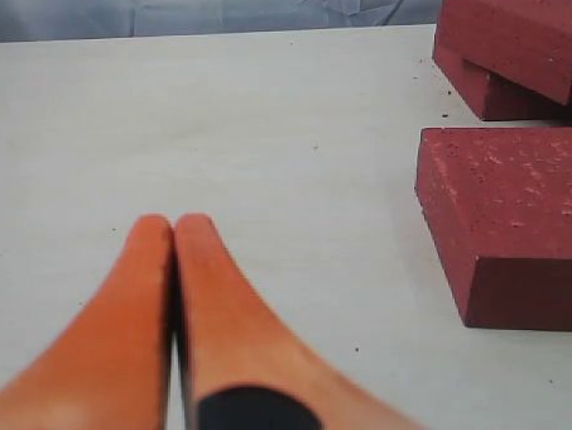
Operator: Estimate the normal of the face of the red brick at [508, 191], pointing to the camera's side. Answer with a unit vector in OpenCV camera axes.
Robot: [0.02, -0.77, -0.64]
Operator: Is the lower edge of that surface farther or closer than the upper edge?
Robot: Closer
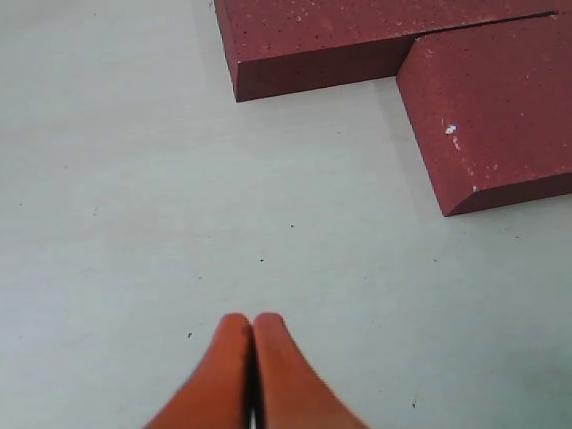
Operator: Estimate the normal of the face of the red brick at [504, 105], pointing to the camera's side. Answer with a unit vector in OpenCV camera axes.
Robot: [0.09, -0.33, -0.94]
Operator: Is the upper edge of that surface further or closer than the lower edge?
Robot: Further
